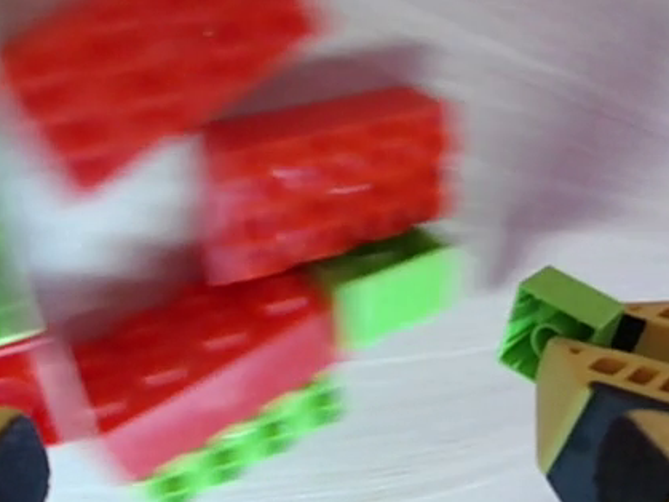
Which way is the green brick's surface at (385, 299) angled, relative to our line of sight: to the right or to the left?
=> To the right
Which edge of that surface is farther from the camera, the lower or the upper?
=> The lower edge
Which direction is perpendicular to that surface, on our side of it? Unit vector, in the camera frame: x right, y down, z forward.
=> (0.52, 0.42, -0.75)
